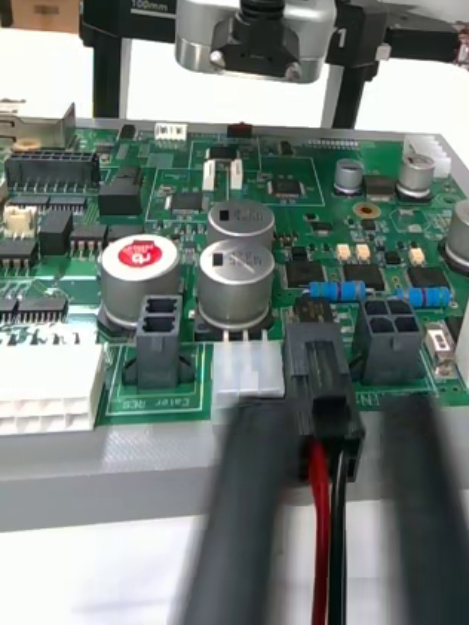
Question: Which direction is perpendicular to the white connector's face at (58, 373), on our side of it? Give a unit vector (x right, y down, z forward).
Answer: [0.01, -0.80, -0.61]

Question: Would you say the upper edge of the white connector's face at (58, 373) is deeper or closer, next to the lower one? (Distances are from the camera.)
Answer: deeper

